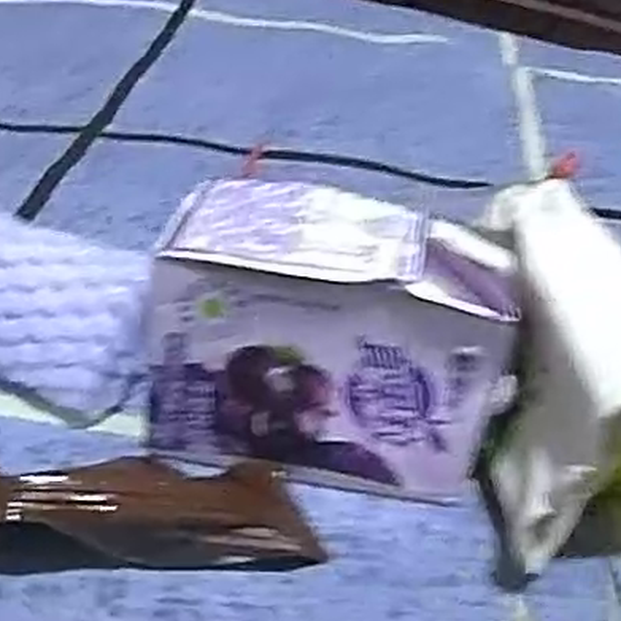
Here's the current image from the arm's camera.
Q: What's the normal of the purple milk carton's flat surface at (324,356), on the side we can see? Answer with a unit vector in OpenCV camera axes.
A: (-0.10, 0.49, -0.87)
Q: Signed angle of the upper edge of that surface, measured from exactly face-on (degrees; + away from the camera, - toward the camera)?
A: -32
